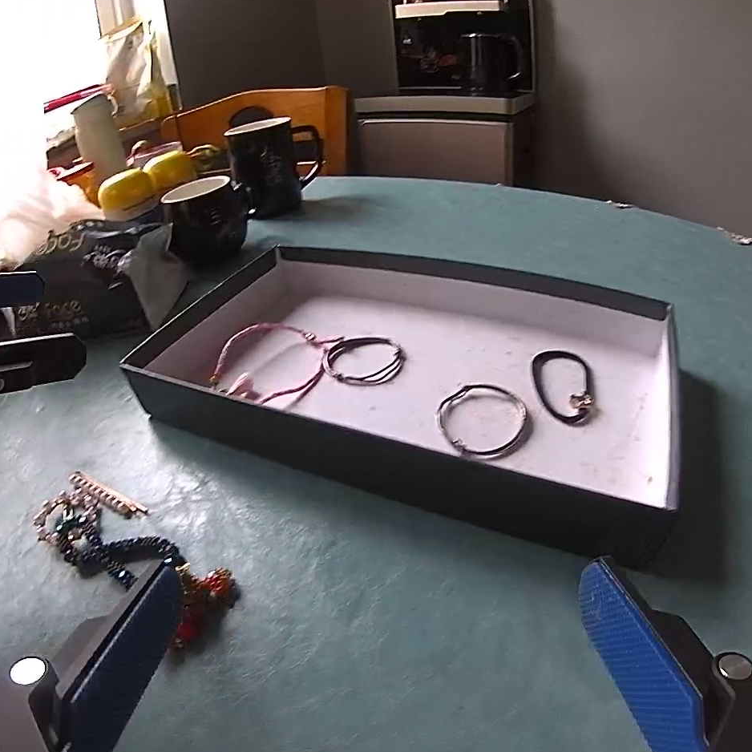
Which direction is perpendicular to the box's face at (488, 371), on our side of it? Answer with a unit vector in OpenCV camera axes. [-0.10, -0.79, -0.61]
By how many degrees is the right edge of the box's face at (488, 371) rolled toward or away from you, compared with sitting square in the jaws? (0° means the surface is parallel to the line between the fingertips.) toward me by 6°
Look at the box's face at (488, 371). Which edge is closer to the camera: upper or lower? the lower edge
